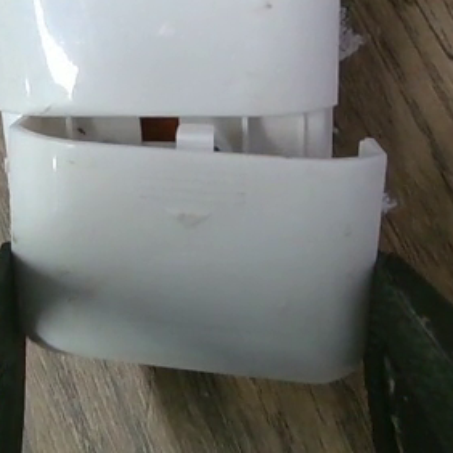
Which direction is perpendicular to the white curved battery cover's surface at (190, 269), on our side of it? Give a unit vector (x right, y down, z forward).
x=-0.07, y=0.38, z=-0.92

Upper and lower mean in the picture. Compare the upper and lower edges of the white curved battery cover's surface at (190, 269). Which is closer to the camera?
Upper.

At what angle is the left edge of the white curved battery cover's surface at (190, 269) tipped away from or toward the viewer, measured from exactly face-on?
8° away.

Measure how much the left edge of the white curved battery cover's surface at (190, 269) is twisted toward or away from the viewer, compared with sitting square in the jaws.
5° away.

